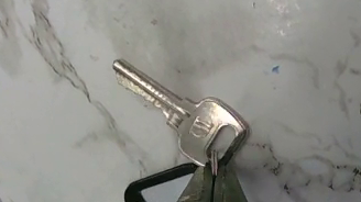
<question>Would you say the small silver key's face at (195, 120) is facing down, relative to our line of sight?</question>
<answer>Yes.</answer>
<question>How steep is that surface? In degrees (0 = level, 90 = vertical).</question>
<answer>7 degrees.</answer>
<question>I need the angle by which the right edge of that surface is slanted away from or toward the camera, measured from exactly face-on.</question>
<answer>27 degrees toward.</answer>
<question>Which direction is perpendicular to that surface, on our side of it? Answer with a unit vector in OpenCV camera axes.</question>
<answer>(-0.46, 0.25, -0.85)</answer>
